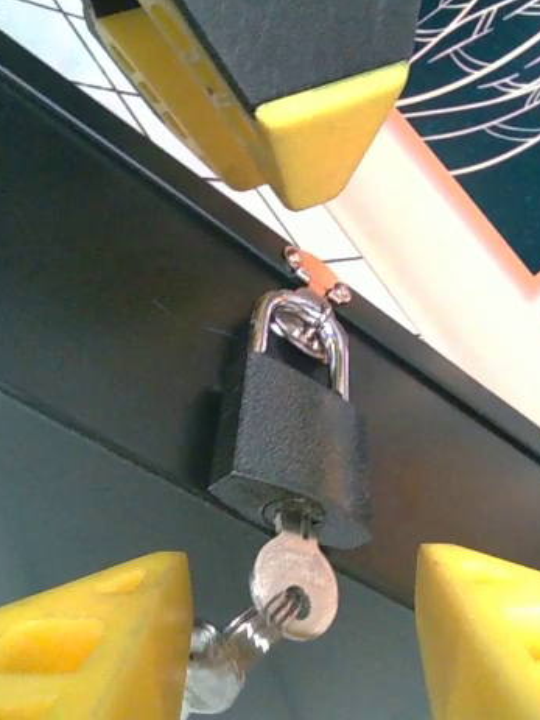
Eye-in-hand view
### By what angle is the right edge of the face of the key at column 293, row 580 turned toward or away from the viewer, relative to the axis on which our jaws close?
away by 16 deg

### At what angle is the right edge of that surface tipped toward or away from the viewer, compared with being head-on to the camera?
away by 16 deg

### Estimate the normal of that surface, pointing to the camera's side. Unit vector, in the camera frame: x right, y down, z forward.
[0.24, -0.42, -0.87]

